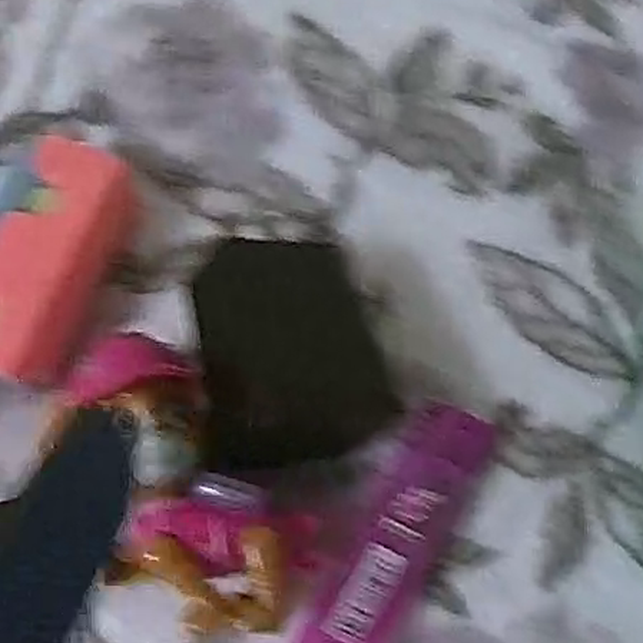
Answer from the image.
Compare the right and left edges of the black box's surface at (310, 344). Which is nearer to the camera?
left
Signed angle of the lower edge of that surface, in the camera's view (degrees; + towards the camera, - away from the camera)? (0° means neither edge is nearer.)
29
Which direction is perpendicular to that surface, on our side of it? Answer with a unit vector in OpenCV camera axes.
x=0.33, y=-0.48, z=-0.81
